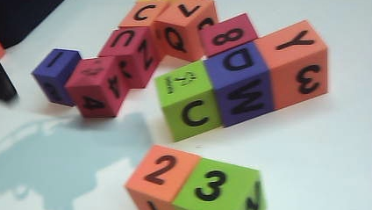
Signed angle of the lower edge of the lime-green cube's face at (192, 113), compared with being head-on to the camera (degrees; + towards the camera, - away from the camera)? -40
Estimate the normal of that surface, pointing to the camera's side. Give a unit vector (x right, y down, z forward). x=0.18, y=0.61, z=-0.77
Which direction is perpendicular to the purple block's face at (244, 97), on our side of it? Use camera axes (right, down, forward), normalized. x=0.19, y=0.60, z=-0.78
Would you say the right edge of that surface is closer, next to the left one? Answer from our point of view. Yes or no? No
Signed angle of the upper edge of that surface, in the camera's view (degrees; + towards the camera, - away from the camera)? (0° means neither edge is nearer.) 38
